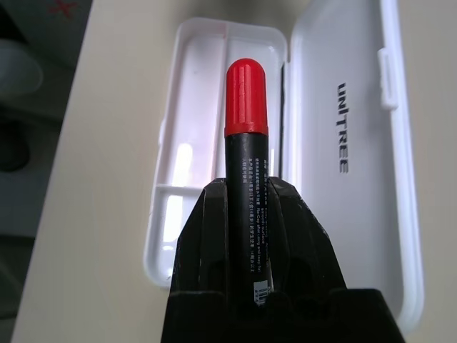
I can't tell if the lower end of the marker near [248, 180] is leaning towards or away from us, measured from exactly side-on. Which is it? towards
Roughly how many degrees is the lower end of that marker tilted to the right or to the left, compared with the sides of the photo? right by 1 degree
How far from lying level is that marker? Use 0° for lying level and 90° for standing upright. 4 degrees
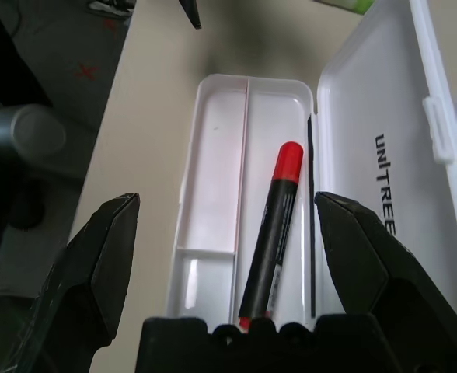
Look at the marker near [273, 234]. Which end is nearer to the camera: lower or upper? lower
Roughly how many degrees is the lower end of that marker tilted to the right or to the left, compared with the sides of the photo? left by 13 degrees
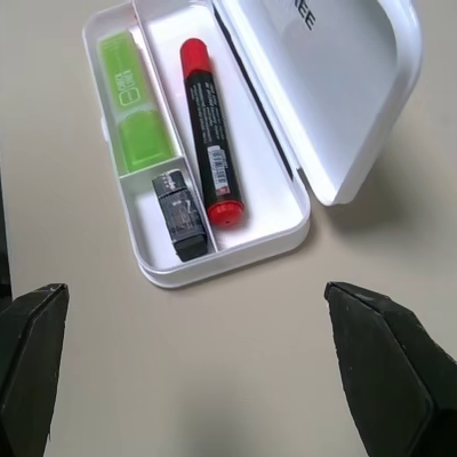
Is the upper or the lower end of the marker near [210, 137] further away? upper
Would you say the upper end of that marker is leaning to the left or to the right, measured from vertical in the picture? left
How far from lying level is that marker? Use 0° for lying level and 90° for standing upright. 2 degrees
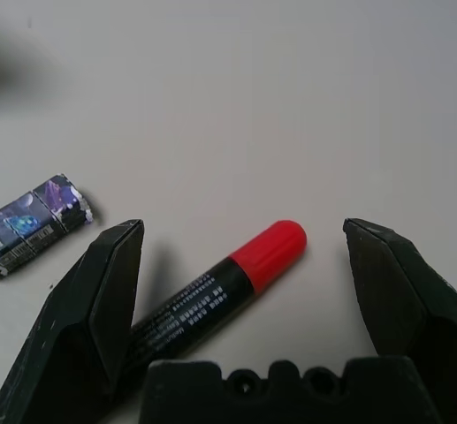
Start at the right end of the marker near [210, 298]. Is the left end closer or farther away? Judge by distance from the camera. closer
